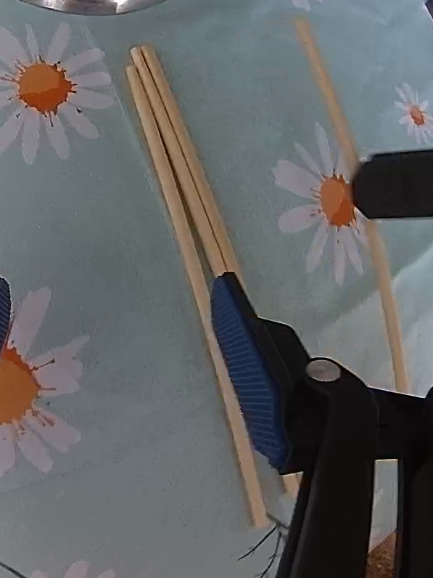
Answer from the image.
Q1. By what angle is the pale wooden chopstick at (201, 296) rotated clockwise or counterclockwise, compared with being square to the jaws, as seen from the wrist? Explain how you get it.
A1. Ends: upper (129, 65); lower (261, 526)
Axis, lower to upper (right, down, forward): (-0.28, -0.95, -0.13)
Fingers: (-0.22, -0.50, 0.84)
Result: 18° CCW

